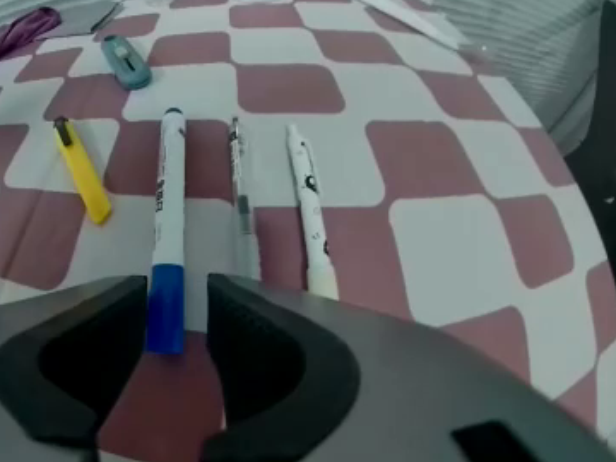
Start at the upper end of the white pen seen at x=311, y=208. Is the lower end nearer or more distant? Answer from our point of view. nearer
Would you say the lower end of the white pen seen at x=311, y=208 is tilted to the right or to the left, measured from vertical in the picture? right
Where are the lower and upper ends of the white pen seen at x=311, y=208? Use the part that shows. x=323, y=300 and x=293, y=123
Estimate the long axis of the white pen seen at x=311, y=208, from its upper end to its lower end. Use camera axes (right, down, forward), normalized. (0.13, 0.93, -0.34)
